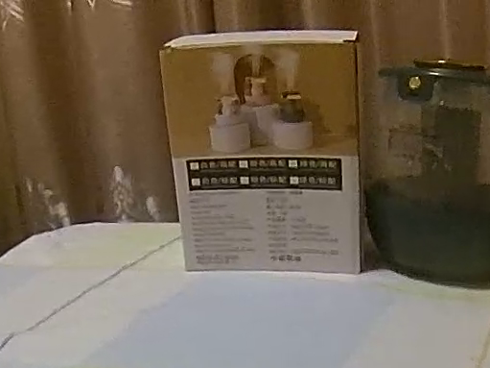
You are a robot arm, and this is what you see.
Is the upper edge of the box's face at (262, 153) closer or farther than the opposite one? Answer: Closer.
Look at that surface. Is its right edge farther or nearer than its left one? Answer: Nearer.
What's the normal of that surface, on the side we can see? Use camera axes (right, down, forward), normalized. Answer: (-0.17, 0.19, -0.97)
